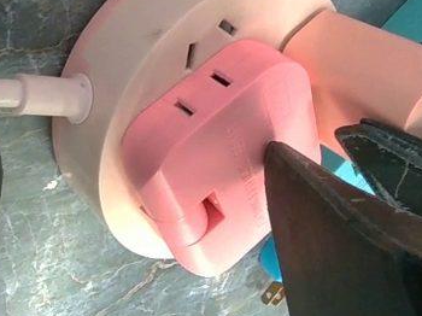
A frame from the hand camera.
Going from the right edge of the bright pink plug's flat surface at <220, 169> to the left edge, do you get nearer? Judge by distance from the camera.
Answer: Yes
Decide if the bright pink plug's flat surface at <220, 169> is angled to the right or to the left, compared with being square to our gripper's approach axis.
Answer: Right
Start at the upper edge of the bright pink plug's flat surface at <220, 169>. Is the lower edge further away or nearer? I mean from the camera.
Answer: Further away
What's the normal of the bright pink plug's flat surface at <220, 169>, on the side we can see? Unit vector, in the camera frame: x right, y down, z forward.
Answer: [0.58, 0.47, -0.66]
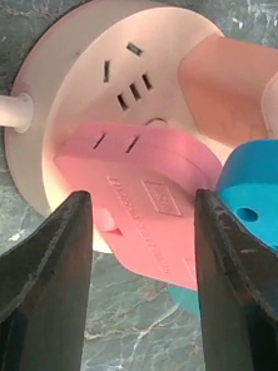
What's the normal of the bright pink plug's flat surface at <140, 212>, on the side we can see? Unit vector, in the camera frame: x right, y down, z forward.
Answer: [-0.55, 0.64, -0.53]
